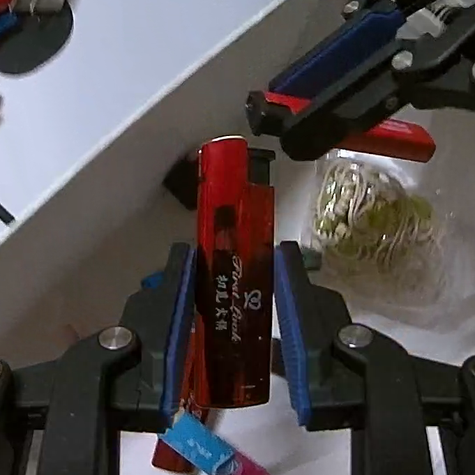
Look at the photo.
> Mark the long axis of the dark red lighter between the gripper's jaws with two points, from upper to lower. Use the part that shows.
229,135 and 241,408
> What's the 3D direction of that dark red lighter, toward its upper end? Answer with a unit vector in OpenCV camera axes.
(-0.05, -1.00, 0.01)
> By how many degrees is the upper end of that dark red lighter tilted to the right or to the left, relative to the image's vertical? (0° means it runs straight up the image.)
To the left by 3 degrees
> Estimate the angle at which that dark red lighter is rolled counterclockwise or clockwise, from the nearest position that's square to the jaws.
Counterclockwise by 3 degrees
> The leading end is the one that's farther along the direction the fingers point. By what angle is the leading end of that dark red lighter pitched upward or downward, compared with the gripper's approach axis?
Upward by 62 degrees
